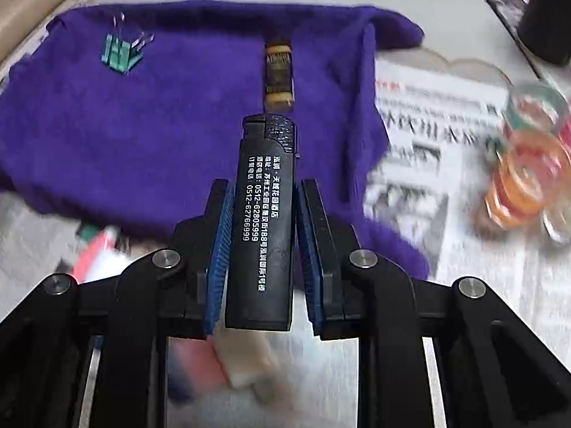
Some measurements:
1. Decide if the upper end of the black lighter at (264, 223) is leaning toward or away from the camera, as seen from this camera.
Away
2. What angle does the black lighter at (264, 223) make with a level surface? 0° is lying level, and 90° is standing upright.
5°
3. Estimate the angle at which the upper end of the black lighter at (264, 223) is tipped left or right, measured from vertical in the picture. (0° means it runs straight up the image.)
4° right
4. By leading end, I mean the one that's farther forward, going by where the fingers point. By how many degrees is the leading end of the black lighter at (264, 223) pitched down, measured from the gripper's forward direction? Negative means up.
-38
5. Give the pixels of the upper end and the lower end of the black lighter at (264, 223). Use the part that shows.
(271, 113) and (257, 331)
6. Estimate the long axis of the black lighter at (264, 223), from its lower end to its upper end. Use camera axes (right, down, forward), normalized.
[0.03, -0.95, 0.32]
